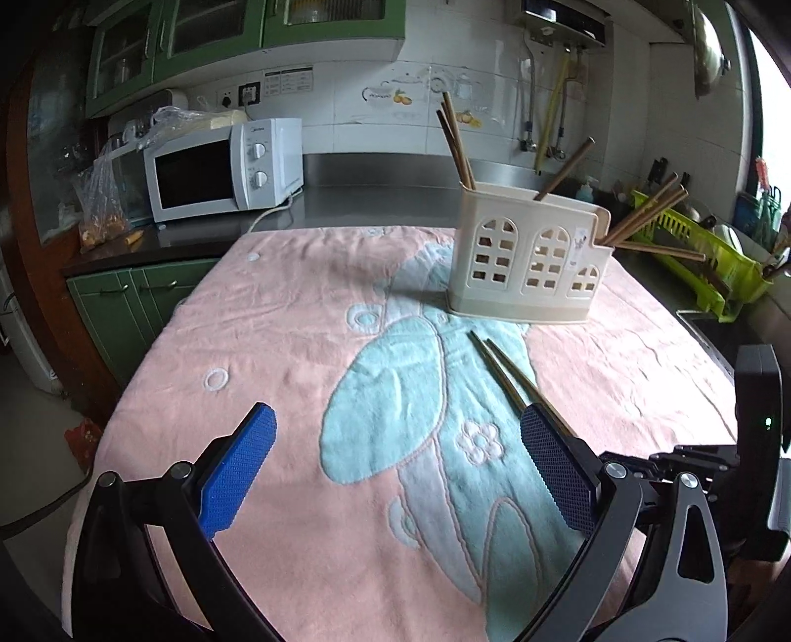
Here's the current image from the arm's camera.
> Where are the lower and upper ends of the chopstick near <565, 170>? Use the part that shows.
<536, 202> and <593, 139>
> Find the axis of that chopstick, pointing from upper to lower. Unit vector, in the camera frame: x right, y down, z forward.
(-0.39, 0.48, 0.79)
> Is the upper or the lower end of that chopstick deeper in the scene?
The lower end
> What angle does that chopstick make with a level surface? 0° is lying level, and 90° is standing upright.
61°
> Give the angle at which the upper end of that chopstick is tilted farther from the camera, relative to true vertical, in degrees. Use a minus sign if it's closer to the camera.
-7
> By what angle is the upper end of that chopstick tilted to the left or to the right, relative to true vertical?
To the right by 29°
